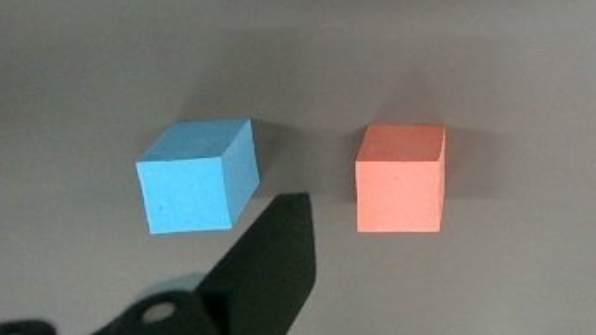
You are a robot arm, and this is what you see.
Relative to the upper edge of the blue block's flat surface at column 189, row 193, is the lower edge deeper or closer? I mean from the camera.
Deeper.
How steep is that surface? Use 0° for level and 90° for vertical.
0 degrees.
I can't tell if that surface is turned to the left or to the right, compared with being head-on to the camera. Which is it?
To the left.
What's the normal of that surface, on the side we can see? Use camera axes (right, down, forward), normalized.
(-0.24, 0.50, -0.83)
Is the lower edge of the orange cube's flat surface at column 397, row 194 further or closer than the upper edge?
Further.
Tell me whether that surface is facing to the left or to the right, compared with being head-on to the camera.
To the left.
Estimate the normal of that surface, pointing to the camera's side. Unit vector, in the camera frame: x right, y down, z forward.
(-0.26, 0.49, -0.84)
